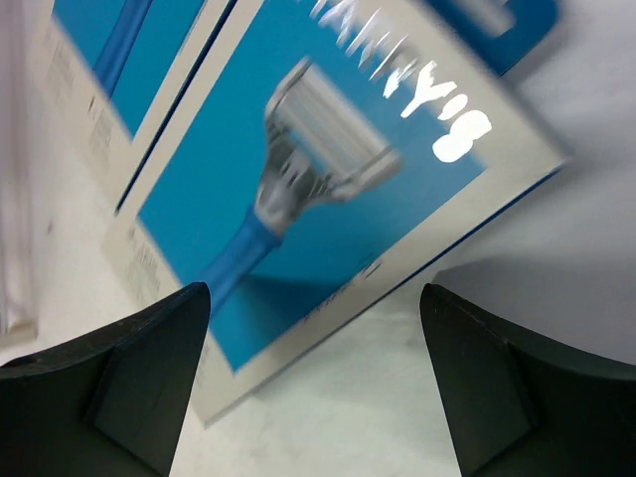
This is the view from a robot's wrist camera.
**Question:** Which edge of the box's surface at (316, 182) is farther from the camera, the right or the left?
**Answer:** the left edge

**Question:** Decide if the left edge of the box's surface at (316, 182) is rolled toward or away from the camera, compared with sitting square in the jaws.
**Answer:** away from the camera

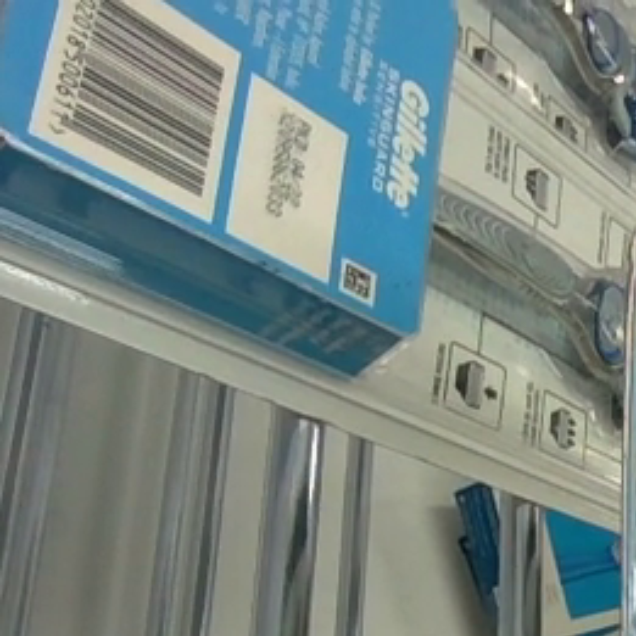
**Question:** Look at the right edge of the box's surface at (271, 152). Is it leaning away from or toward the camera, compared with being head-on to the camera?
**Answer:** away from the camera

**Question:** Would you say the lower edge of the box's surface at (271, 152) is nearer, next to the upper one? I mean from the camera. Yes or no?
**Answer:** yes

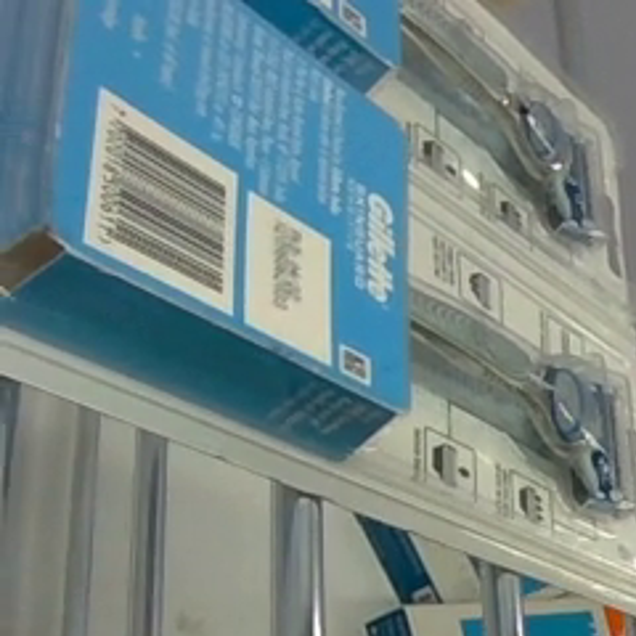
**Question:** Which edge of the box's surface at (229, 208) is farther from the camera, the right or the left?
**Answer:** the right edge

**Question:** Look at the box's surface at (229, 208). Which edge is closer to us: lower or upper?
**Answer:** the lower edge

